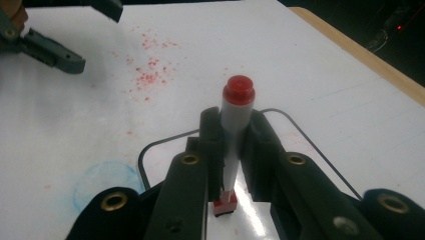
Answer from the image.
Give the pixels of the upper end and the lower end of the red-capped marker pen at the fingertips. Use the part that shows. (241, 75) and (225, 217)
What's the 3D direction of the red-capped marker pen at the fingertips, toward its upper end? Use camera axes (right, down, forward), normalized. x=0.02, y=-0.78, z=-0.62
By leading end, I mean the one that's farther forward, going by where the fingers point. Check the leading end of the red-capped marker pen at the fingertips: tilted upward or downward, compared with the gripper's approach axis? down
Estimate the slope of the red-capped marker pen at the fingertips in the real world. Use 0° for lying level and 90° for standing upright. 76°
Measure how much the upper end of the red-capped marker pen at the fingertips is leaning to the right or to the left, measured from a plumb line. left by 12°
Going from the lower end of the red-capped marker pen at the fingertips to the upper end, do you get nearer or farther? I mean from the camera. nearer
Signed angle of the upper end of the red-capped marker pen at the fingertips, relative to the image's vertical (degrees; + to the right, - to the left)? 6
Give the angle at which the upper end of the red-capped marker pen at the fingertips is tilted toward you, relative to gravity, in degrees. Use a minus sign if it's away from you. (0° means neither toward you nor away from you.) -7
